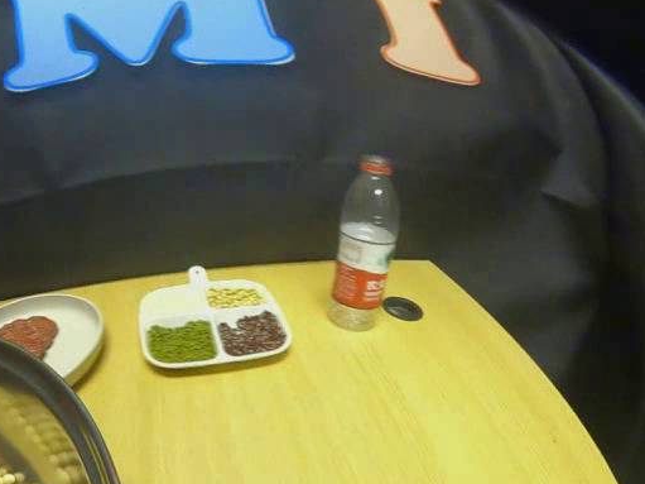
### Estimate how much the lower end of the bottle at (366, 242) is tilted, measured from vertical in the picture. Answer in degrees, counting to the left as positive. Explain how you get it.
Ends: lower (349, 329); upper (374, 155)
Result: 8

